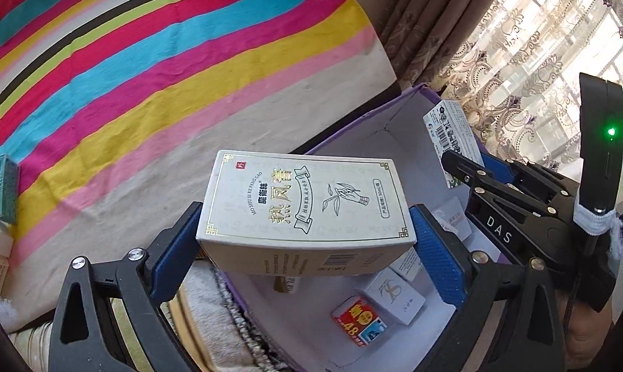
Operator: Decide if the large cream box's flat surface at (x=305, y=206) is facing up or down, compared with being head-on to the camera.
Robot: up
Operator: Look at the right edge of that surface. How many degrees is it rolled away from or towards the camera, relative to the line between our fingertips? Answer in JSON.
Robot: {"direction": "away", "degrees": 6}
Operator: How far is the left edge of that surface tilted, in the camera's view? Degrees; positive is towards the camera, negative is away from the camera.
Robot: 7
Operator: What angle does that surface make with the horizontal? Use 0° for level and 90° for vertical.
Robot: 15°
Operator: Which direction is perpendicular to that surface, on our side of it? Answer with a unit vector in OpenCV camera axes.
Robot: x=0.13, y=-0.53, z=-0.84
